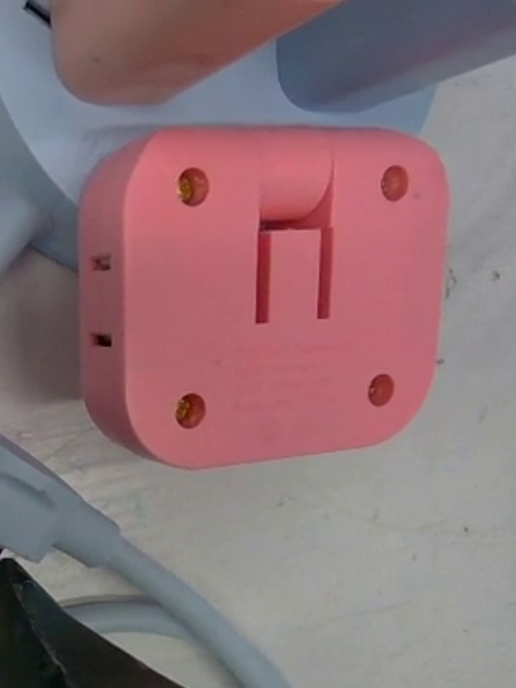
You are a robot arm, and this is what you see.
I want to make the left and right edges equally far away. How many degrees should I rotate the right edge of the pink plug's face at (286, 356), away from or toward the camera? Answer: Turn it toward the camera by 39 degrees
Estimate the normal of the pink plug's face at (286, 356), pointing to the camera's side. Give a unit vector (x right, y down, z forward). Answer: (0.60, 0.04, -0.80)
